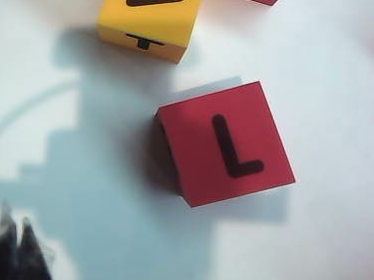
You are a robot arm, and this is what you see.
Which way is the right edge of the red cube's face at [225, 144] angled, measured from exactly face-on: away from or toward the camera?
Away from the camera

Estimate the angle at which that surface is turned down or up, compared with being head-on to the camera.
0 degrees

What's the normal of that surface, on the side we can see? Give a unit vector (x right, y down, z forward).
(0.09, -0.01, -1.00)

